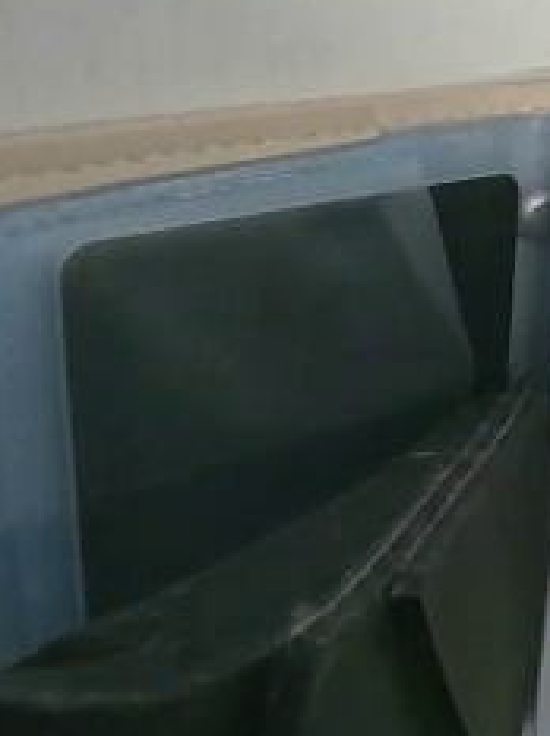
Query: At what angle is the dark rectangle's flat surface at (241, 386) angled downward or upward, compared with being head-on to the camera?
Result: 18° down
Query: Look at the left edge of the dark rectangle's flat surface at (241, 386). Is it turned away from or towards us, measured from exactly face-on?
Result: towards
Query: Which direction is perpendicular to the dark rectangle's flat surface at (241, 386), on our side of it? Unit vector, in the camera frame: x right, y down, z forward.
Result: (0.47, 0.27, -0.84)
